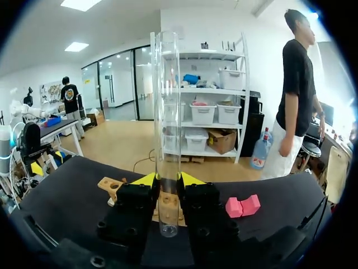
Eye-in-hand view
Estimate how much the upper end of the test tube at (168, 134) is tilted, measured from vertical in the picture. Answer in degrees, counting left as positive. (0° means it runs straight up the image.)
1
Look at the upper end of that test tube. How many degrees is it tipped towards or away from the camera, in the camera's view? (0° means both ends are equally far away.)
towards the camera by 2 degrees
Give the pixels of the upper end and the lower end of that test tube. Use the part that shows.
(168, 31) and (170, 236)
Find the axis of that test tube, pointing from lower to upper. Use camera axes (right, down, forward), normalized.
[-0.01, -1.00, -0.02]
